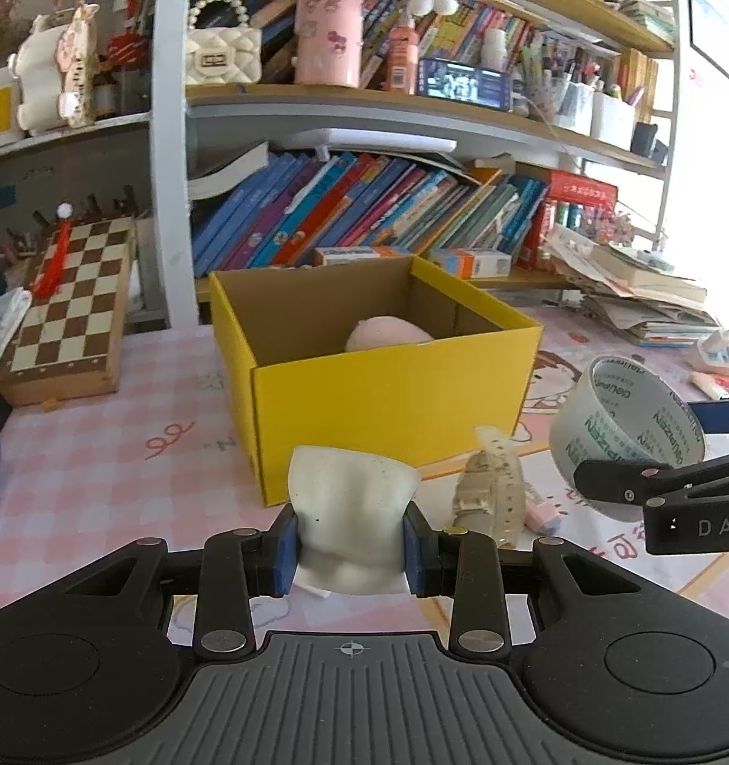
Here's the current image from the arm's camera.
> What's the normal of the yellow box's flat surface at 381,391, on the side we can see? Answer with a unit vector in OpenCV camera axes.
x=0.41, y=0.51, z=-0.76
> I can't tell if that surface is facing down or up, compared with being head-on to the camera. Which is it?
Down.
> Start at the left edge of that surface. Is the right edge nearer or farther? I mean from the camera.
Farther.
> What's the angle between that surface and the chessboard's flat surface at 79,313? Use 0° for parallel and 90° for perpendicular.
66°.
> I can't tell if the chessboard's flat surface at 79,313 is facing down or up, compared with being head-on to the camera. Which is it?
Up.
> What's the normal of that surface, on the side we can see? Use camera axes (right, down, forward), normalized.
x=0.18, y=-0.55, z=-0.81
